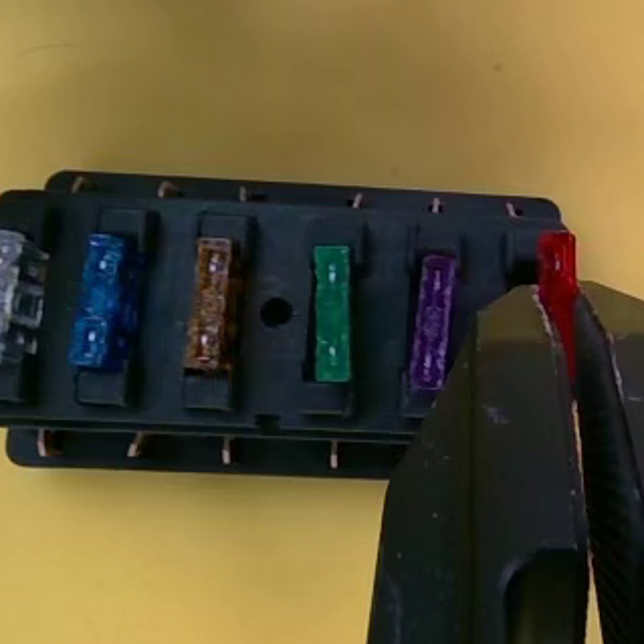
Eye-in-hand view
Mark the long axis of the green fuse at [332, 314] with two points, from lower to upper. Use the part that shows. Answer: [332, 382] and [332, 247]
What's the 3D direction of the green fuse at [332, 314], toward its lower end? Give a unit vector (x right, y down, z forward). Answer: [0.00, 0.99, -0.16]
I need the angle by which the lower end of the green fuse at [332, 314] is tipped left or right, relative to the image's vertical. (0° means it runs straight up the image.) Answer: 0°.
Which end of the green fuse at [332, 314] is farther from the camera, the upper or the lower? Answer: The upper end.
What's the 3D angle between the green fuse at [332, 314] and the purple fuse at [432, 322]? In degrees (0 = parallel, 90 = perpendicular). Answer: 9°.
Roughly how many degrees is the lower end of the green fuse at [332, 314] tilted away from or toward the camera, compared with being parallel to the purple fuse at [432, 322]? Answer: Toward the camera by 5°.
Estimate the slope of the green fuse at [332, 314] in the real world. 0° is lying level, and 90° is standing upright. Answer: 3°.
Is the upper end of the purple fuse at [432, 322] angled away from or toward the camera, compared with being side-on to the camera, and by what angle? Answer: Away from the camera by 4°.
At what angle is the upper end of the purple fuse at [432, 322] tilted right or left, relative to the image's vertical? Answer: Right by 7°.
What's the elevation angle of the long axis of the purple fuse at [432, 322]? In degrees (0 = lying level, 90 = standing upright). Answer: 1°.
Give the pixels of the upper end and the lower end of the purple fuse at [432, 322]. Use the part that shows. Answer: [440, 255] and [424, 391]
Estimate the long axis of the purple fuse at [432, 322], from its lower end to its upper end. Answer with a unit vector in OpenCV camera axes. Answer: [0.13, -0.99, 0.06]
